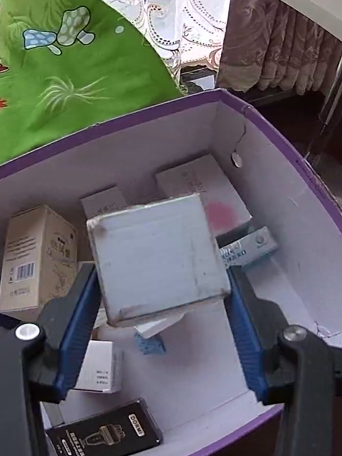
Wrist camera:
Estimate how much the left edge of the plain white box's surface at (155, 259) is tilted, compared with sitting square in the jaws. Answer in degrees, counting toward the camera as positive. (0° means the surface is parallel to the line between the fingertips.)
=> 0
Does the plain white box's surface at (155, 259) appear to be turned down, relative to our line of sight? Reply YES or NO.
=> NO
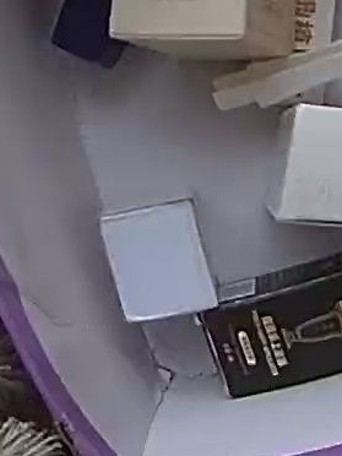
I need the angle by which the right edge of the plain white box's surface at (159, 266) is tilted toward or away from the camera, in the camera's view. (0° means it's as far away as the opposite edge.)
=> toward by 8 degrees
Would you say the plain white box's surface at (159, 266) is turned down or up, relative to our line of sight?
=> down
